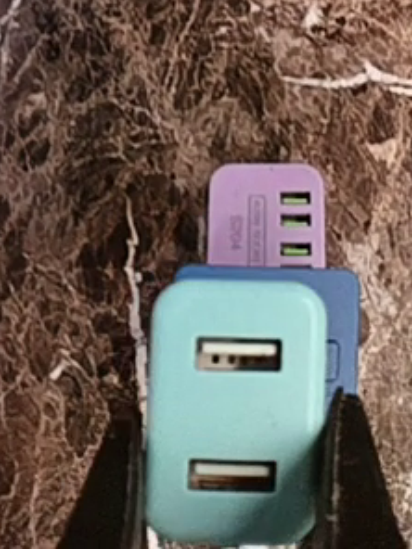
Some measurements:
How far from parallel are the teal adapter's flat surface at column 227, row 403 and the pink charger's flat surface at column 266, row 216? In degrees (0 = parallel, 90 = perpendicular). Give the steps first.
Normal (right, down, forward): x=-0.05, y=-0.07, z=-1.00
Other normal: x=-0.05, y=-0.12, z=-0.99
Result: 3 deg

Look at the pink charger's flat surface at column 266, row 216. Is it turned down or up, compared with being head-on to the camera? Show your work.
Normal (right, down, forward): x=-0.05, y=-0.12, z=-0.99
Result: up

